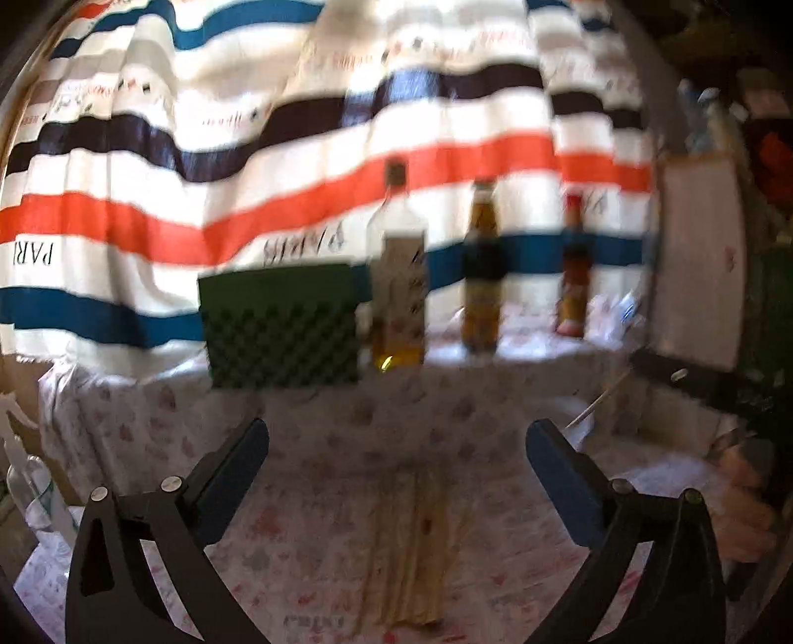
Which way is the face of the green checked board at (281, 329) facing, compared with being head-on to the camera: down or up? Down.
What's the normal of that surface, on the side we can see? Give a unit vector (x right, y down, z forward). [0.19, 0.24, -0.95]
